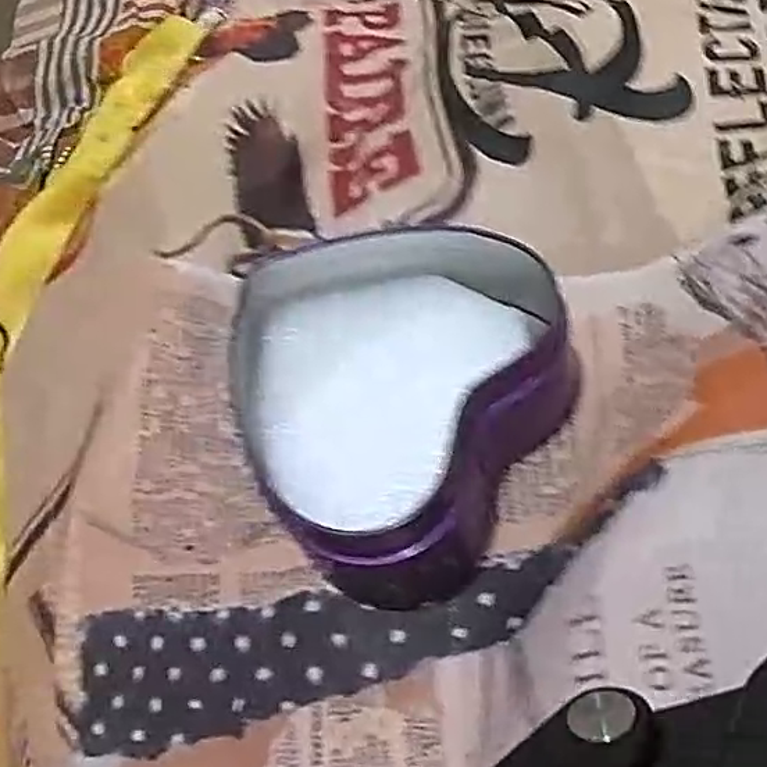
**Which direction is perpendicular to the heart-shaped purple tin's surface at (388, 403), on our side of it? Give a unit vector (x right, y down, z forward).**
x=-0.26, y=-0.64, z=-0.72

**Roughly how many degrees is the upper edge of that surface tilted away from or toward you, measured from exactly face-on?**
40 degrees away

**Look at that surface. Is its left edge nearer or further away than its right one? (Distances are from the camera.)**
further away

